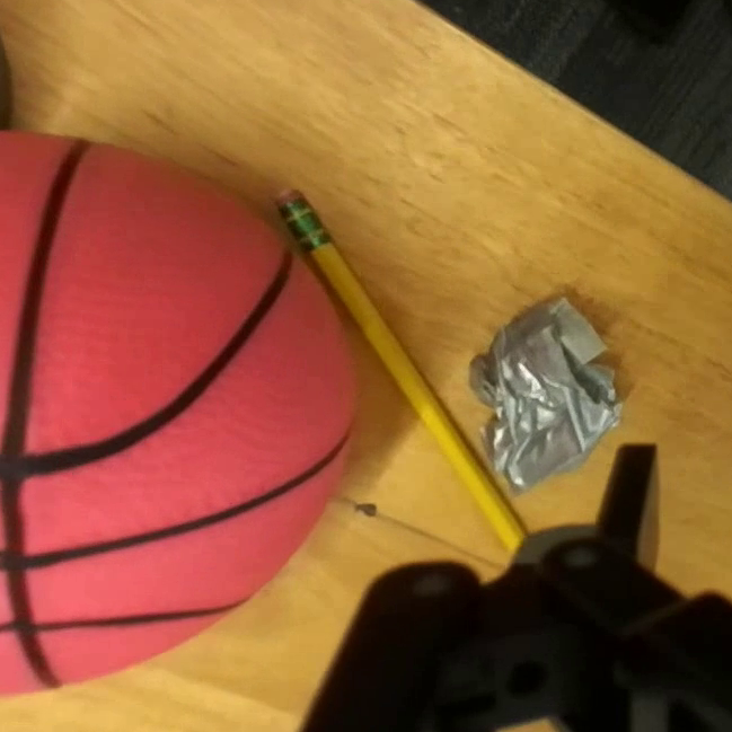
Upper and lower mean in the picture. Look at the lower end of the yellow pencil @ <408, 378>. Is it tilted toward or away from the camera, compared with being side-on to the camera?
Away.
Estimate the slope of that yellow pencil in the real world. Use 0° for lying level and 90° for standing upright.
1 degree.
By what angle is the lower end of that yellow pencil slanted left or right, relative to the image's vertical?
34 degrees right.
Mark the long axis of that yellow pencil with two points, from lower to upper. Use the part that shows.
<523, 545> and <283, 195>
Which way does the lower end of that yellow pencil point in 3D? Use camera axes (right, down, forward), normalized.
x=0.54, y=0.84, z=0.11
